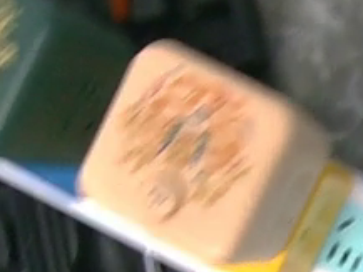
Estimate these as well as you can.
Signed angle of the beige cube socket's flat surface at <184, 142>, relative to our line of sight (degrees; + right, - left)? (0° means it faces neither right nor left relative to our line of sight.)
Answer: -21
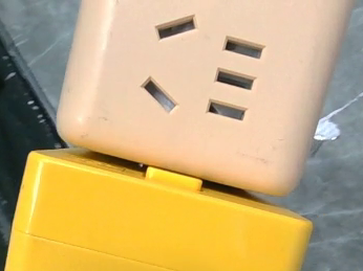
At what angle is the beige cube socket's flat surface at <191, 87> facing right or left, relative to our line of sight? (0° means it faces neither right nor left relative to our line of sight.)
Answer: Right by 2 degrees.
